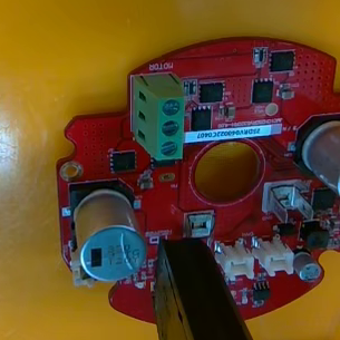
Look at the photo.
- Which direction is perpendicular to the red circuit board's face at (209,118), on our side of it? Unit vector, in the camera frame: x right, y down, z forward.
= [0.30, 0.51, -0.81]
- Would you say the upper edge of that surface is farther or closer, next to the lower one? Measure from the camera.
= Closer
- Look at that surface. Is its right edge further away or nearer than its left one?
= Further away
